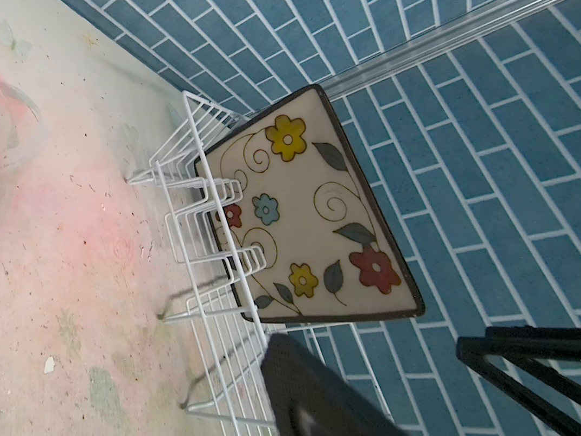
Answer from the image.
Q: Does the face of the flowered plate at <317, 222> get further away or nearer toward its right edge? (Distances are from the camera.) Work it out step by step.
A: Normal (right, down, forward): (-0.46, 0.21, -0.86)
Result: Nearer.
